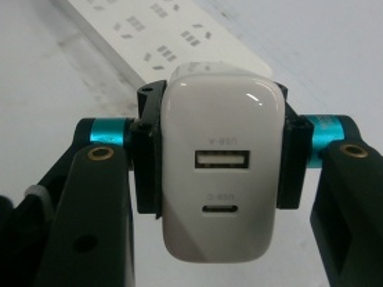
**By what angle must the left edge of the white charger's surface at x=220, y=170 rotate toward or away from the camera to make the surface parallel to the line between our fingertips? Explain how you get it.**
Normal (right, down, forward): x=-0.01, y=0.29, z=-0.96
Line between the fingertips: x=1.00, y=0.00, z=0.03
Result: Turn it toward the camera by 2°

